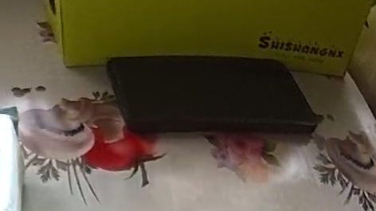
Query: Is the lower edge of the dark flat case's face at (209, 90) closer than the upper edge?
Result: Yes
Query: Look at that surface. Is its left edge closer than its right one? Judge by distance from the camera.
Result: Yes
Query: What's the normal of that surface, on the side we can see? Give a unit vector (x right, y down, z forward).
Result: x=0.20, y=-0.70, z=-0.69
